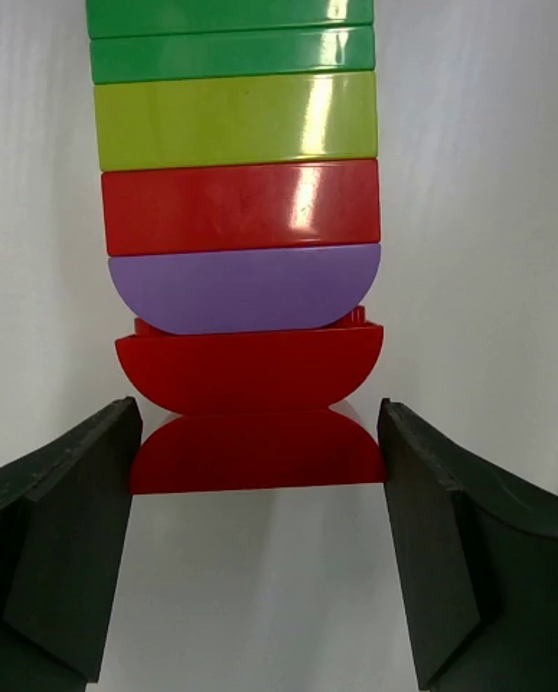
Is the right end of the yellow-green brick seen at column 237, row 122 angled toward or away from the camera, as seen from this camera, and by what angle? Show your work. Ends: right column 376, row 114; left column 95, row 130
Axis, left to right (right, down, forward): (1.00, -0.06, -0.01)
Result: 3° toward the camera.
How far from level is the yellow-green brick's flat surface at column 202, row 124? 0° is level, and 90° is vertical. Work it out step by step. Normal (right, down, forward): (-0.02, 0.15, -0.99)
Up: (0.12, 0.18, -0.98)
Result: 8°.
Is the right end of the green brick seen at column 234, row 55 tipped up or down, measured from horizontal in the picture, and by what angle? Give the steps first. Ends: right column 374, row 47; left column 91, row 64
Result: 3° up.
